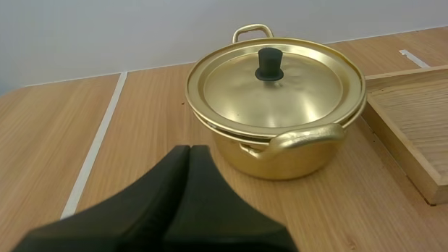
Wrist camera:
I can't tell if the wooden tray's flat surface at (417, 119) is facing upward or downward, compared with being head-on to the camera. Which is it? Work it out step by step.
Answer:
Normal (right, down, forward): (-0.12, -0.75, -0.65)
Result: Up.
